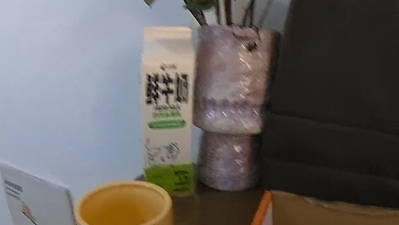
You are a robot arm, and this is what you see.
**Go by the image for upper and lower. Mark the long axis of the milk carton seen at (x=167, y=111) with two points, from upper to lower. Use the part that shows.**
(x=174, y=26) and (x=168, y=196)

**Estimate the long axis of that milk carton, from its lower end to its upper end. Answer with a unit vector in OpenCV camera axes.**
(0.04, -0.98, -0.17)

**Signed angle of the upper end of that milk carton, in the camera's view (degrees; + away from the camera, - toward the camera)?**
-10

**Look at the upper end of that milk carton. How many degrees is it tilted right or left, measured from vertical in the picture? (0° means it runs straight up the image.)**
right by 2 degrees

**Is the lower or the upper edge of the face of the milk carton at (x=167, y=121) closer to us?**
upper

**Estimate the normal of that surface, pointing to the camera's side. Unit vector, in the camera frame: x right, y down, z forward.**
(0.21, 0.20, -0.96)

